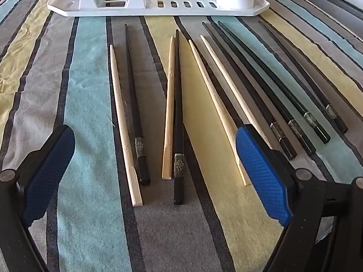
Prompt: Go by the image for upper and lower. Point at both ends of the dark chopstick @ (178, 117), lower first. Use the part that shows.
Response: (178, 204) and (176, 29)

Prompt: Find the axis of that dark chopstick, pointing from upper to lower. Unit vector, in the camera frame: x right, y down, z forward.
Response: [0.02, 0.79, -0.61]

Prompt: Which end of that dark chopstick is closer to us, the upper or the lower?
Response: the lower end

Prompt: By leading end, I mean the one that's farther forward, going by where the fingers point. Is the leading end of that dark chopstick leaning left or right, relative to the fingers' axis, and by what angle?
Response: 4° right

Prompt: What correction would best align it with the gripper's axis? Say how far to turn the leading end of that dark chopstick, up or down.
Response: turn it 19° down

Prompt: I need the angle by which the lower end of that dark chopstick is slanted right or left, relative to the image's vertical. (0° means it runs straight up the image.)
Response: 1° right

